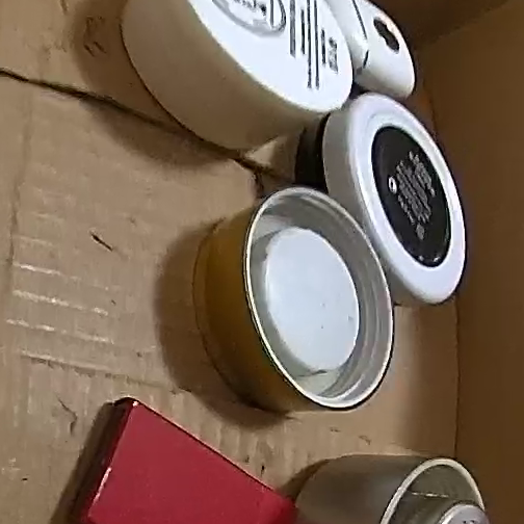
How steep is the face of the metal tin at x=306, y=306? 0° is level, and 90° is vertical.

3°.

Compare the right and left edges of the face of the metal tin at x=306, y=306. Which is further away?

Right.

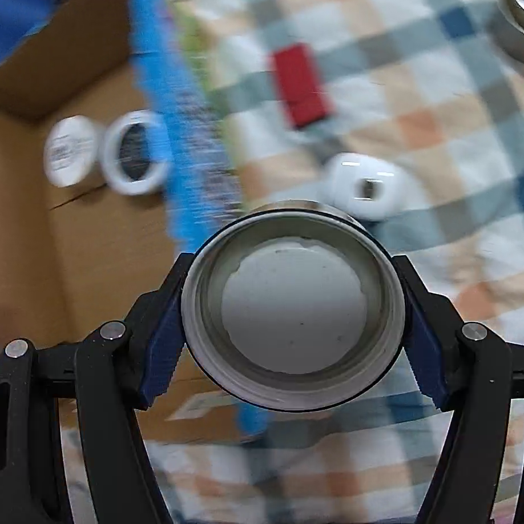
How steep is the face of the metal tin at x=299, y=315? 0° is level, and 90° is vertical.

12°.

